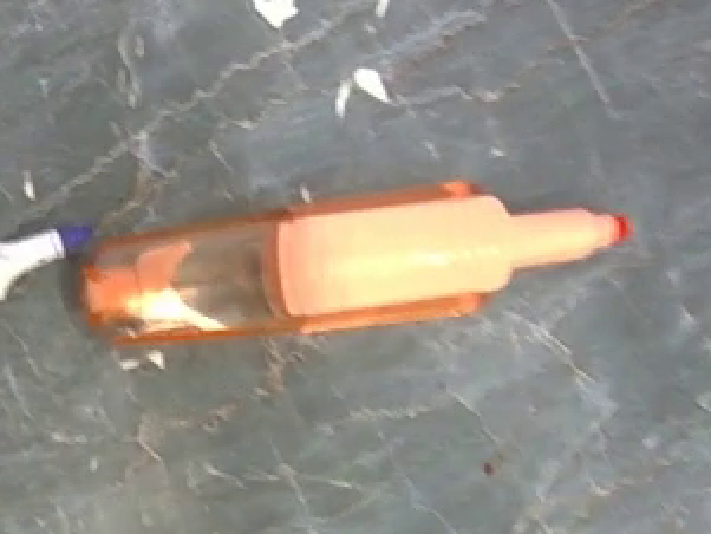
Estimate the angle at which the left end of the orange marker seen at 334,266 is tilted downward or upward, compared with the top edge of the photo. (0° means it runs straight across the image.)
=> 8° downward.
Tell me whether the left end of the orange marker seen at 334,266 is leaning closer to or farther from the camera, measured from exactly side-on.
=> Closer to the camera.
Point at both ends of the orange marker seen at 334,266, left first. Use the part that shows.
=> 84,301 and 629,225
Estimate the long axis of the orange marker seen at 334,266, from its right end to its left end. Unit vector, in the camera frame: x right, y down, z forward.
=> (-0.89, 0.09, -0.45)
